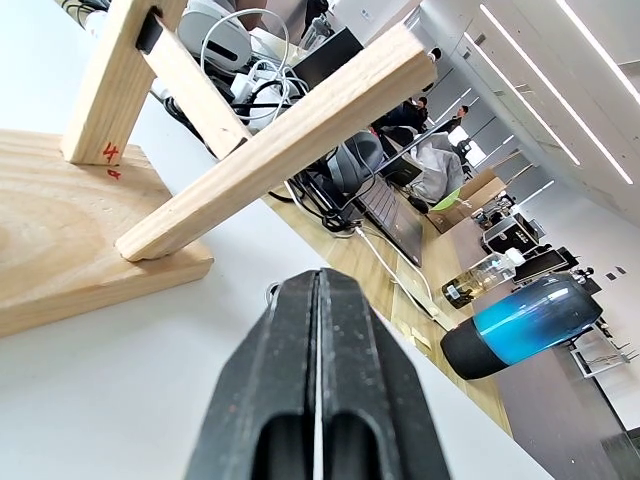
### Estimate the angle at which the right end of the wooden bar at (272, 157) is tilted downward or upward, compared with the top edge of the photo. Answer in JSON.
{"direction": "up", "degrees": 35}

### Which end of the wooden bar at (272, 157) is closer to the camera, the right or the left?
right

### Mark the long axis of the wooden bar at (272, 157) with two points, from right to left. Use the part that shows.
(426, 48) and (127, 259)

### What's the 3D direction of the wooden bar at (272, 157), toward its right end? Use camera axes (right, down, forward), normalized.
x=0.82, y=-0.42, z=-0.40

